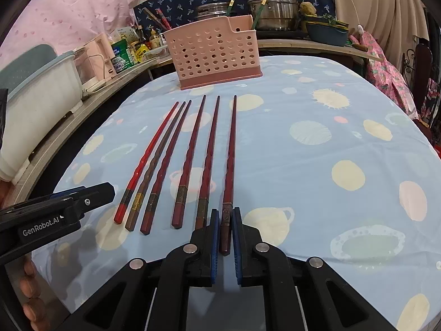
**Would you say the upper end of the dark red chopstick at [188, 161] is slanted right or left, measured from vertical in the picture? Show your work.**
Ends: upper [204, 95]; lower [176, 228]
Result: Right.

